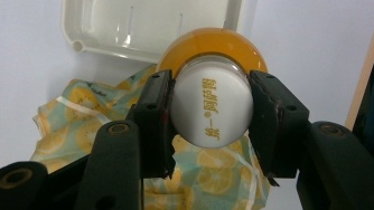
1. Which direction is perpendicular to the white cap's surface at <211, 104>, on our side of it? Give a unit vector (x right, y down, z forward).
[-0.07, 0.29, -0.95]
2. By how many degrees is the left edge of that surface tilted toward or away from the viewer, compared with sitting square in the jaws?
away by 4°
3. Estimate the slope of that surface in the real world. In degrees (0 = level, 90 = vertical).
3°
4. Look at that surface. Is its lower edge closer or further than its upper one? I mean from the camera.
further
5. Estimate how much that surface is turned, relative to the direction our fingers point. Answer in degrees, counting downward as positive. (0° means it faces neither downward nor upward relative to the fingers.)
-6
